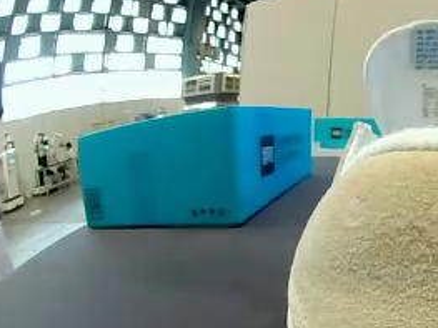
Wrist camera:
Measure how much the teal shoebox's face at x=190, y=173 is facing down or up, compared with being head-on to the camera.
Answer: 14° down.
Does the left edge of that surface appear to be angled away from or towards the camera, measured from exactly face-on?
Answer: Away from the camera.
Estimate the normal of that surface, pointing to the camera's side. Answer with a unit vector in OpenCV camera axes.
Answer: x=-0.46, y=0.17, z=-0.87
